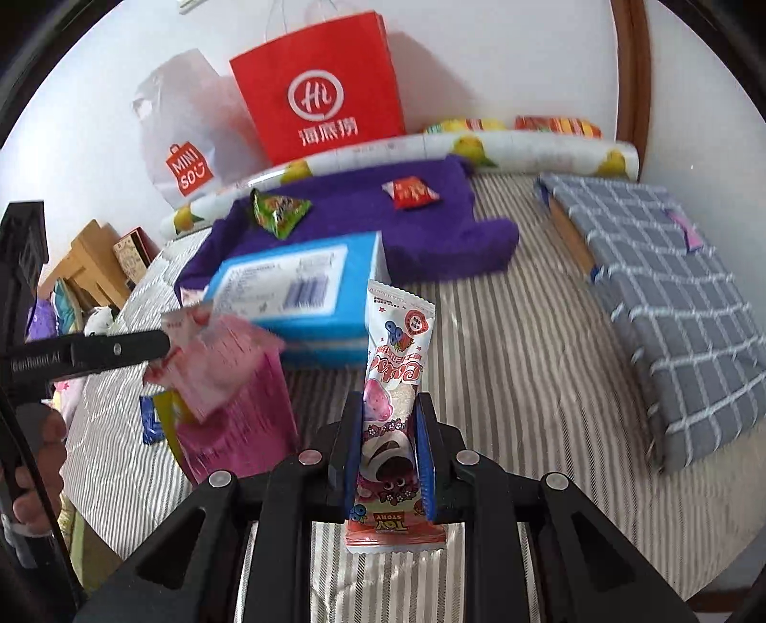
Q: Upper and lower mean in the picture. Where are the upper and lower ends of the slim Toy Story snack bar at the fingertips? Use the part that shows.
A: (401,281) and (380,554)
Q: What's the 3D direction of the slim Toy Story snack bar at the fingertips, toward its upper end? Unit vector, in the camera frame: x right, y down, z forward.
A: (0.08, -0.92, 0.39)
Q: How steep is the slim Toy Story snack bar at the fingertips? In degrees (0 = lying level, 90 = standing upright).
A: 17 degrees
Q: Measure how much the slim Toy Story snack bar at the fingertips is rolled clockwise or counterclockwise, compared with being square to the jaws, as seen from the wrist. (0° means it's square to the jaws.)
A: CW by 5 degrees
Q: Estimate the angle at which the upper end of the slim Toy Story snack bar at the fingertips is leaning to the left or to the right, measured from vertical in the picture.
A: right by 4 degrees
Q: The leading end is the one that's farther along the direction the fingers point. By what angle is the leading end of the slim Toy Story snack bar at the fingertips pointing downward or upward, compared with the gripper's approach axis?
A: up by 55 degrees
